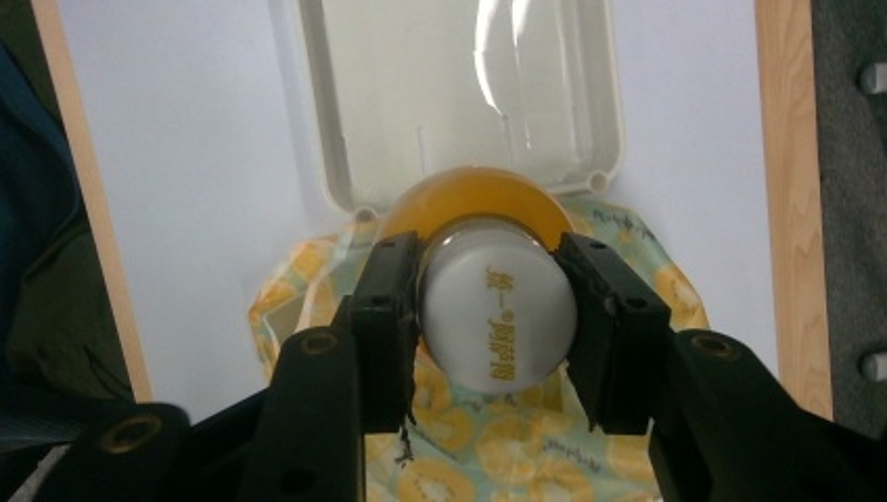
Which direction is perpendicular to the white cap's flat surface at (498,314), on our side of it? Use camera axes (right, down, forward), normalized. [0.02, 0.15, -0.99]
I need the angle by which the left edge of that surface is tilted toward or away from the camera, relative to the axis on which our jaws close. Toward the camera by 1 degree.
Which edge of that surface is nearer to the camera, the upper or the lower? The upper edge.
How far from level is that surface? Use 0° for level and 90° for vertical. 9 degrees.
